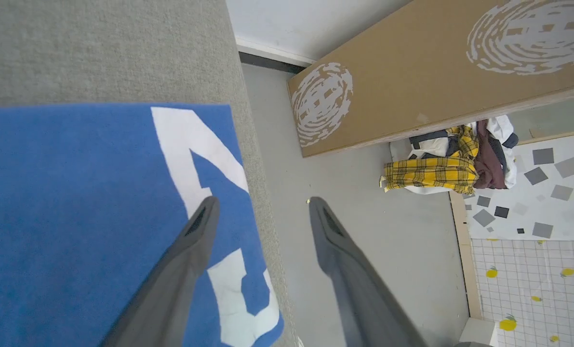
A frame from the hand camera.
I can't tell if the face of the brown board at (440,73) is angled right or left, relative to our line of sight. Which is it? left
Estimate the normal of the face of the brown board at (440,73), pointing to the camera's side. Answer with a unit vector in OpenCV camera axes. [-0.85, 0.17, -0.50]
